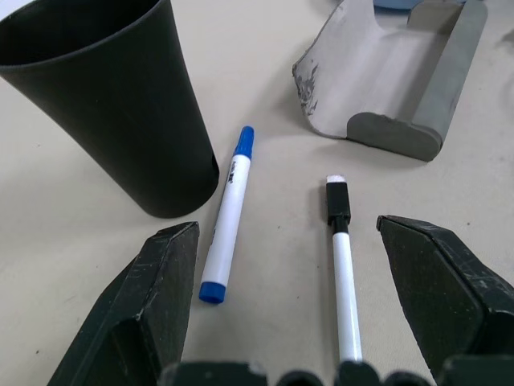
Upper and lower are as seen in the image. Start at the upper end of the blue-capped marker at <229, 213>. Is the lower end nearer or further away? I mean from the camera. nearer
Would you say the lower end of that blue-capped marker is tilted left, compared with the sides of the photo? yes
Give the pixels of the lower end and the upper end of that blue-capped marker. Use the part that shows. <210, 302> and <248, 126>
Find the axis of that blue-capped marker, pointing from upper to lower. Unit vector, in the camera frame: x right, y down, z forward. (-0.12, 0.77, -0.62)
